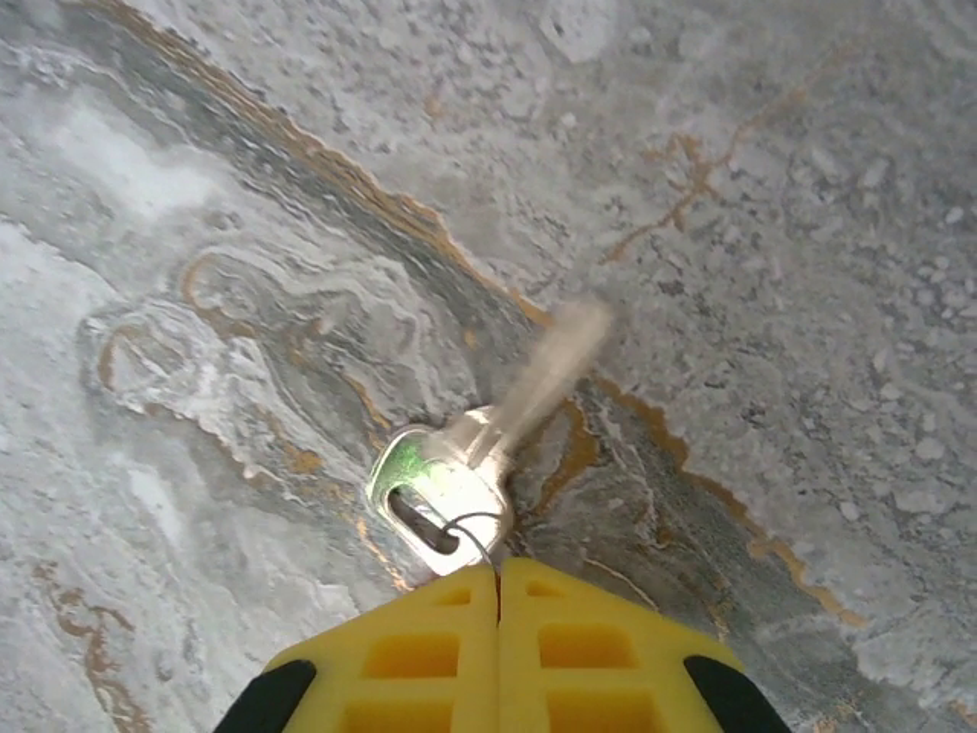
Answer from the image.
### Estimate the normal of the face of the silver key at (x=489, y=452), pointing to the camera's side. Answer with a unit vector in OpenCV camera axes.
[-0.25, 0.15, -0.96]

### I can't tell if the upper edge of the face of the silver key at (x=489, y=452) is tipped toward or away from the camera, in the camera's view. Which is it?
Toward

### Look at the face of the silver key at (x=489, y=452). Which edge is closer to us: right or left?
Right

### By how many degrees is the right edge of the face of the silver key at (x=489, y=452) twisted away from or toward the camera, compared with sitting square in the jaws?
Toward by 14°

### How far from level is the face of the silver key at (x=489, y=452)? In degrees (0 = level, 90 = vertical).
2°

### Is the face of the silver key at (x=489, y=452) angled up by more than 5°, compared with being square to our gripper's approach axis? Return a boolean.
True

